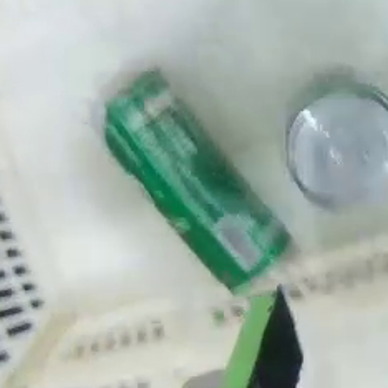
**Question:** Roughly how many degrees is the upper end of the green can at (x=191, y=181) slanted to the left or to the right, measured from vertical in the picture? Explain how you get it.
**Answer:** Ends: upper (x=123, y=88); lower (x=264, y=270)
Result: left by 38 degrees

